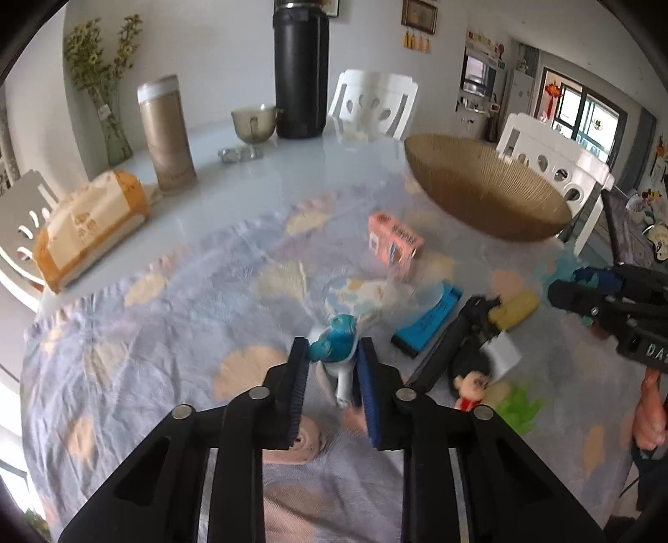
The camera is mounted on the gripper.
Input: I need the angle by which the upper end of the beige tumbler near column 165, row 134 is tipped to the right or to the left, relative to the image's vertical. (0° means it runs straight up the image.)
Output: 11° to the left.
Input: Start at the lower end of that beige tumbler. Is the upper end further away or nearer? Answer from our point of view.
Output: Nearer.
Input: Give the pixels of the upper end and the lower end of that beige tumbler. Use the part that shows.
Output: column 156, row 79 and column 179, row 190
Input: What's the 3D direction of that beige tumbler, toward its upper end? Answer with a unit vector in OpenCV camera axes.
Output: x=0.04, y=-0.70, z=-0.71
